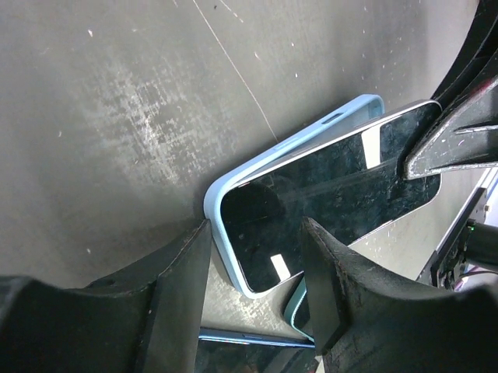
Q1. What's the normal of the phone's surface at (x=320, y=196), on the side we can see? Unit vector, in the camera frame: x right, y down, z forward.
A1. (0.40, 0.32, -0.86)

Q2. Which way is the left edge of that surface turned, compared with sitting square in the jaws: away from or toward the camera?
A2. toward the camera

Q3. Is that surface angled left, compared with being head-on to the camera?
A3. nope

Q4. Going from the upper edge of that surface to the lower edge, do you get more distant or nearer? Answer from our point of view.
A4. more distant

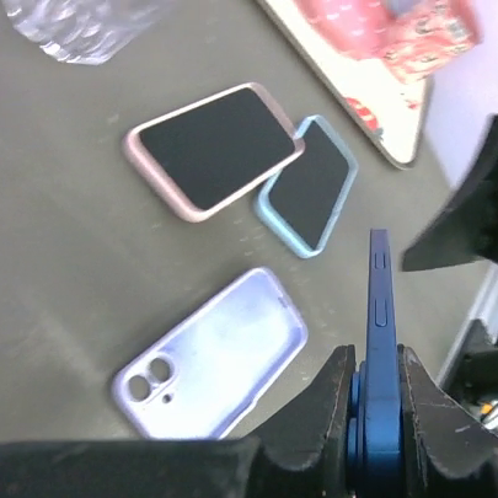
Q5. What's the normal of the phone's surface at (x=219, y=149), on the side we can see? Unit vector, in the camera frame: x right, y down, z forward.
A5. (0.55, -0.37, -0.75)

